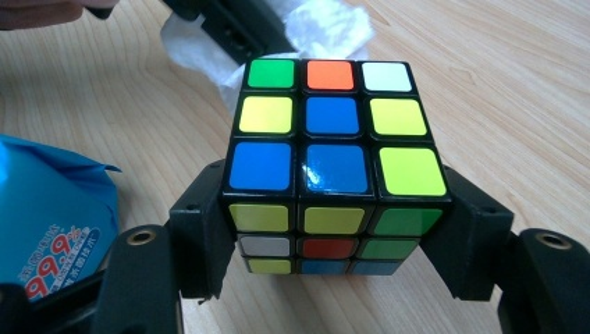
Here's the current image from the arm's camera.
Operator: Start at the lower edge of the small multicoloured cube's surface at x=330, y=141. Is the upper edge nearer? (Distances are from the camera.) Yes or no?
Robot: no
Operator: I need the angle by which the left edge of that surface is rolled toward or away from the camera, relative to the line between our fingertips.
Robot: 0 degrees
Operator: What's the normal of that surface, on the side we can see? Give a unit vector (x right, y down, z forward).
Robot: (0.02, -0.59, -0.81)
